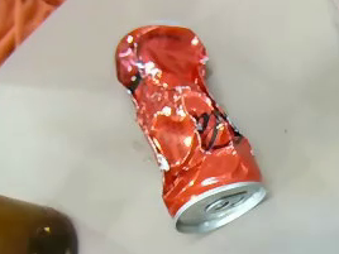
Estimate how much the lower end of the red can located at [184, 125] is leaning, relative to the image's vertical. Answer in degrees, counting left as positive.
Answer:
-23
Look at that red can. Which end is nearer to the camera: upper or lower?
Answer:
Lower
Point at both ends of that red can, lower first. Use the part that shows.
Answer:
[228, 223] and [143, 25]
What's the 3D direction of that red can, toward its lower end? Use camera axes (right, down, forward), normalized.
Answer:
[0.32, 0.75, -0.58]
